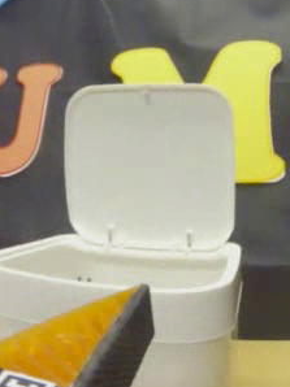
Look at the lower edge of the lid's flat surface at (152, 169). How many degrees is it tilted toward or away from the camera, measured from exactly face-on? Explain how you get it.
Normal (right, down, forward): [-0.29, 0.19, -0.94]
Result: 7 degrees away from the camera
